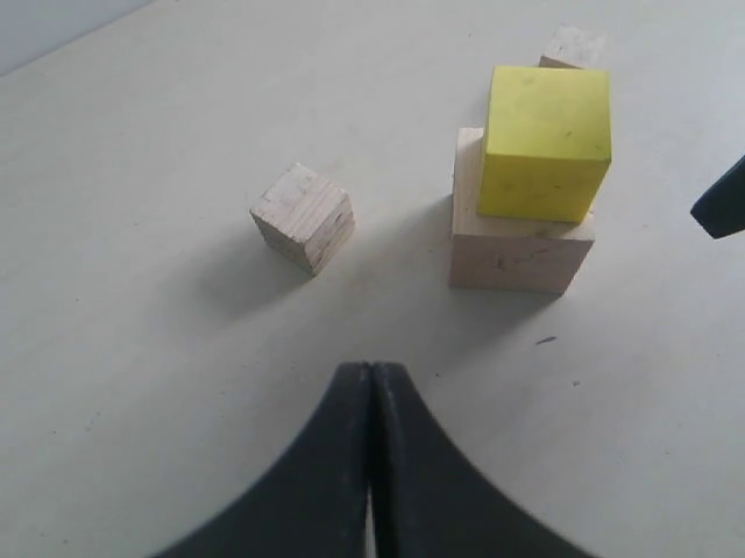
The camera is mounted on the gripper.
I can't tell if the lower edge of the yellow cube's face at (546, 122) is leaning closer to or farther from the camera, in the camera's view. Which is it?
Closer

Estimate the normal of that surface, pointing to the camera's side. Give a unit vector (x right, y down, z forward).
[-0.05, -0.42, -0.91]

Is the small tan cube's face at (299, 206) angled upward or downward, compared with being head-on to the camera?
Up

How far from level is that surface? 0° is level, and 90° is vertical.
0°

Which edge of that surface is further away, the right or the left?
Left

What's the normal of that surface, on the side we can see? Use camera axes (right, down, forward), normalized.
[-0.08, -0.41, -0.91]

